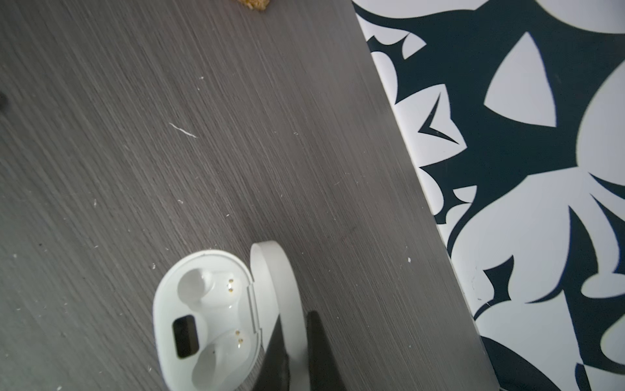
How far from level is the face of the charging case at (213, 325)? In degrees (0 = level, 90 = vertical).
11 degrees
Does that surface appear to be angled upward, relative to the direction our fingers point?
yes
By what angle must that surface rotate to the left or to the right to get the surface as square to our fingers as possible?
turn it to the left by 25 degrees
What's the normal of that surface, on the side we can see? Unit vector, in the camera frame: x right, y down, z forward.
x=0.43, y=-0.06, z=-0.90
